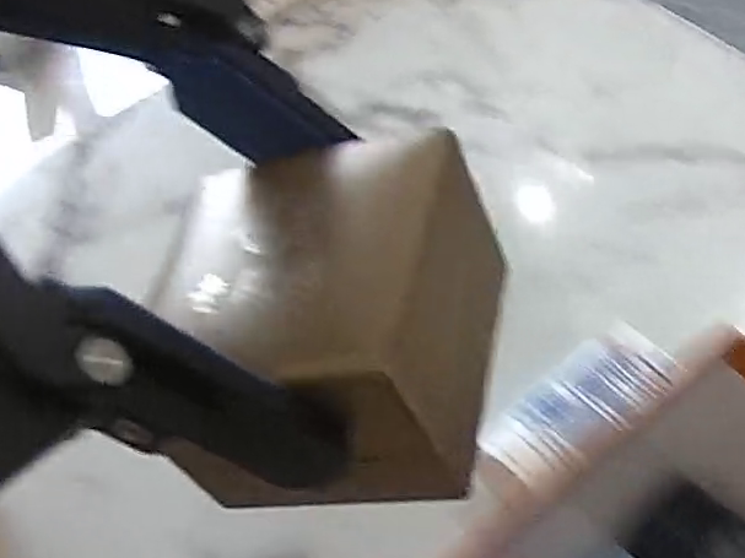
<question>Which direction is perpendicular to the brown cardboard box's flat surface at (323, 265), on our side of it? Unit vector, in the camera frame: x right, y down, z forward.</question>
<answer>x=-0.35, y=-0.65, z=-0.68</answer>
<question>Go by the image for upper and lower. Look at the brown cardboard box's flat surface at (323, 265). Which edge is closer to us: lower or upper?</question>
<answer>the lower edge</answer>
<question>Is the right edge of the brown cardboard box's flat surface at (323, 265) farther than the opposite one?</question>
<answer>nope</answer>
